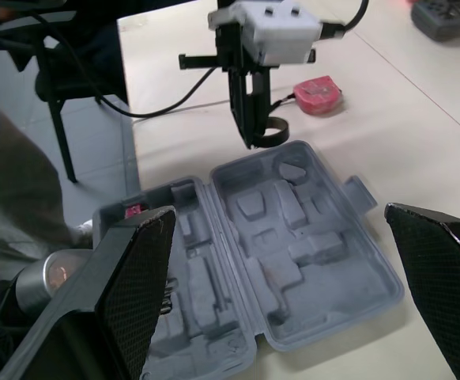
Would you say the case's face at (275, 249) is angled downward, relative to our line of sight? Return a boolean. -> false
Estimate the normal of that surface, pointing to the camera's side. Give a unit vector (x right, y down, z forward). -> (-0.14, -0.61, -0.78)
